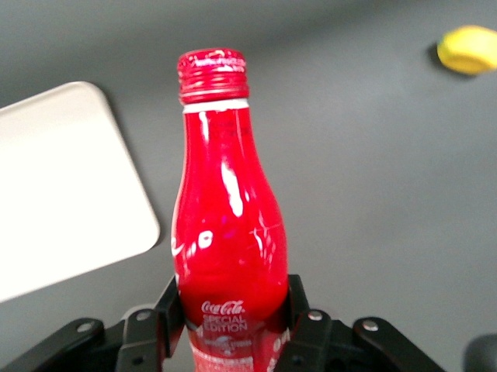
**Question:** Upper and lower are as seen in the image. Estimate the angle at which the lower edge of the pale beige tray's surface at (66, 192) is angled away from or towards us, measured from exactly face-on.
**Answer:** 12° away.

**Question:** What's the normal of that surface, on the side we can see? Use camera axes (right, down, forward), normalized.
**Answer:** (-0.01, 0.16, -0.99)

